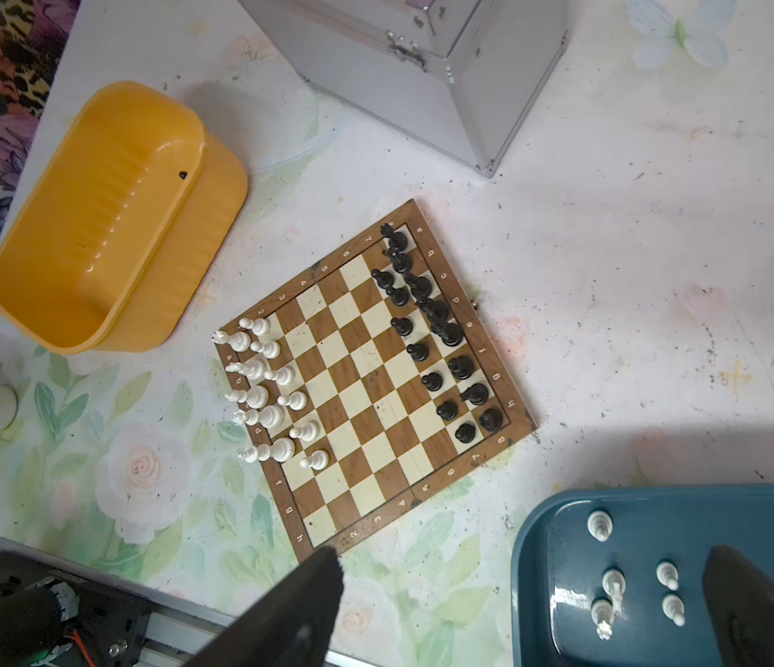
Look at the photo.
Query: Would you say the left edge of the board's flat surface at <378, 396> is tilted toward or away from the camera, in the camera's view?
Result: away
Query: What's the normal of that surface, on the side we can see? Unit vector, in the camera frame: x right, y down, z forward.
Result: x=-0.47, y=-0.19, z=-0.86
